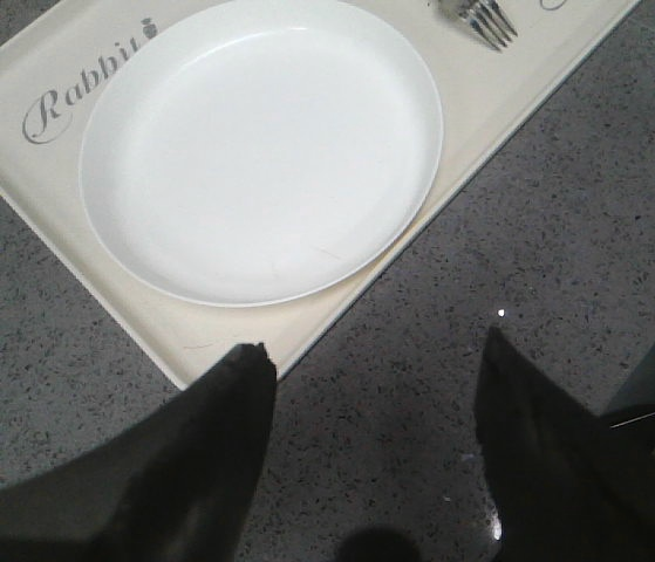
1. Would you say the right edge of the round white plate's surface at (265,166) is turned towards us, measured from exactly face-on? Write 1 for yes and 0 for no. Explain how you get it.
Normal (right, down, forward): x=-0.17, y=-0.34, z=-0.93
Result: 1
